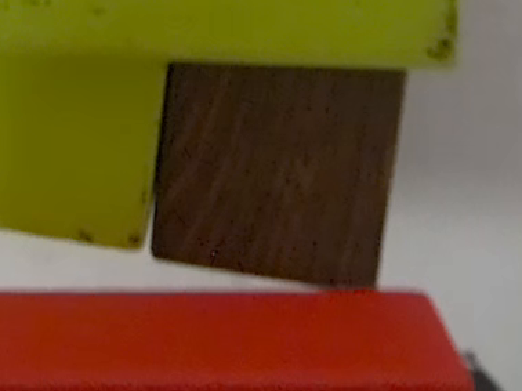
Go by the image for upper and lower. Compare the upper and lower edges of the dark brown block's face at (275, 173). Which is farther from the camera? lower
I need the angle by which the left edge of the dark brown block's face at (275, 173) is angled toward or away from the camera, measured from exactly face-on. toward by 6 degrees
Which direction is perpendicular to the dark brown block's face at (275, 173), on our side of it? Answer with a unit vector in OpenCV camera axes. x=0.08, y=0.35, z=-0.94
